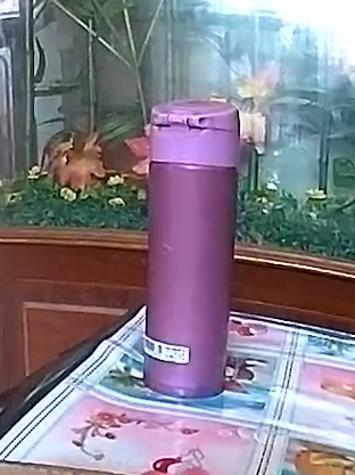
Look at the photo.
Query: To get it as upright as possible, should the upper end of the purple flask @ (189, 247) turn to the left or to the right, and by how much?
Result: turn it 1° right
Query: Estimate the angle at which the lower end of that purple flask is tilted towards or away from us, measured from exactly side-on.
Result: 9° away
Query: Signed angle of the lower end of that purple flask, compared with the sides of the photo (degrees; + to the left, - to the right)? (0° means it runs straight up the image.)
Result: 2
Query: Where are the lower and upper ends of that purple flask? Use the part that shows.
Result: (182, 398) and (192, 97)
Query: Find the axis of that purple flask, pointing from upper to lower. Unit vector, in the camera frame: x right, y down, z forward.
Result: x=-0.05, y=0.99, z=0.13
